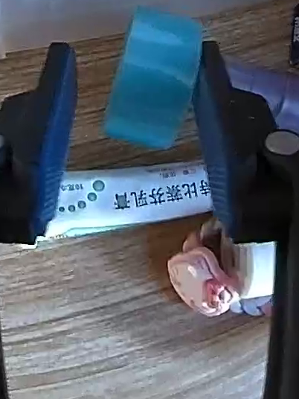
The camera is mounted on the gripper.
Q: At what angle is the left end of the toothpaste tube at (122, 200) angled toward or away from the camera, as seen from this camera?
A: toward by 4°
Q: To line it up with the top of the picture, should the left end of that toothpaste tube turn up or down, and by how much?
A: turn it up by 11°
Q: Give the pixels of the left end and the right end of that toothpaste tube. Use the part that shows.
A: (36, 214) and (208, 181)
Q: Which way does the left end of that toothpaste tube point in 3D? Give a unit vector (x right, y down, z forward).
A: (-0.97, 0.22, -0.12)
